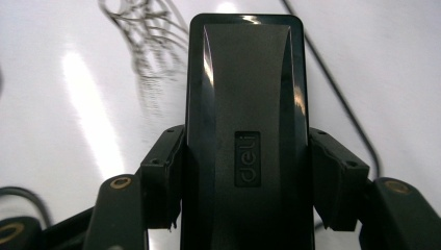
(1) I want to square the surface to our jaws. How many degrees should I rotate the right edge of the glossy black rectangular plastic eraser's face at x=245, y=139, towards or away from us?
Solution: Turn it away from us by 2 deg.
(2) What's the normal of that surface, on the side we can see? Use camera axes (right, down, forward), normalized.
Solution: [-0.02, -0.16, -0.99]
